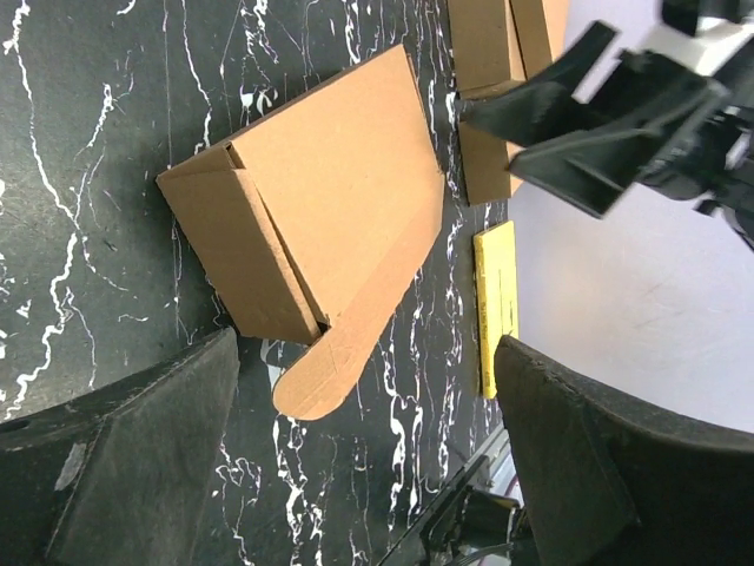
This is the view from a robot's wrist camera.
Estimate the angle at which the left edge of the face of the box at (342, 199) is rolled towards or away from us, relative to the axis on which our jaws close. 58 deg towards
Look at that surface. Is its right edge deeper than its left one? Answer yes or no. yes
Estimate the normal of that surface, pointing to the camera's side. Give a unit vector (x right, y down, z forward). [0.85, -0.04, -0.52]
